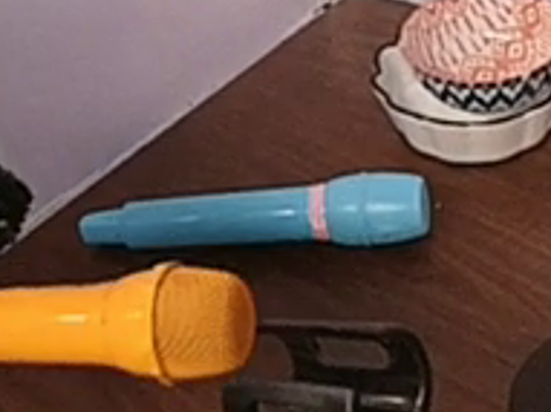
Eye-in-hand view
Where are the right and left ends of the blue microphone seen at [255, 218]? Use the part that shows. [429, 207] and [81, 230]
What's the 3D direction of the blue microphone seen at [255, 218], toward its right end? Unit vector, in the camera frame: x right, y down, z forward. x=0.94, y=-0.07, z=-0.33
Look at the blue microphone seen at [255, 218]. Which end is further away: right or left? The left end
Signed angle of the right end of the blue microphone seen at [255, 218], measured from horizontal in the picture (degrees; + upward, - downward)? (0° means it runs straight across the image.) 4
